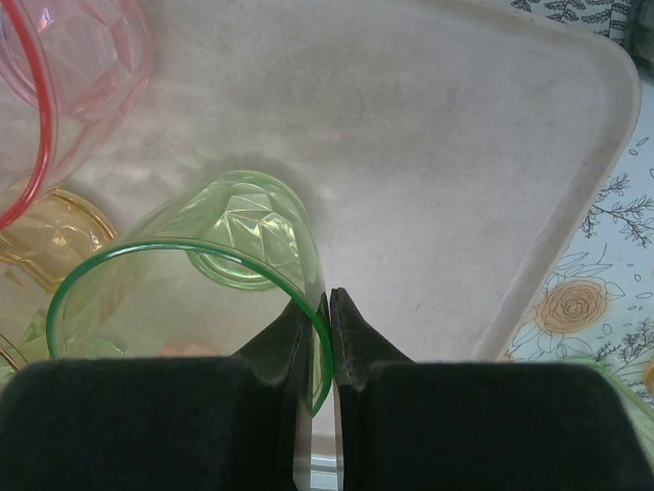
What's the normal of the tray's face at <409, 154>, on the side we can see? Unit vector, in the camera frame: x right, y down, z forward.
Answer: (0.01, 0.49, -0.87)
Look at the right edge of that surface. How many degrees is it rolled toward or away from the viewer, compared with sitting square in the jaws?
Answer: 1° away from the viewer
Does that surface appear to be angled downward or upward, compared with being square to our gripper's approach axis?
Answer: upward
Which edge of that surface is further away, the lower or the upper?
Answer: the lower edge
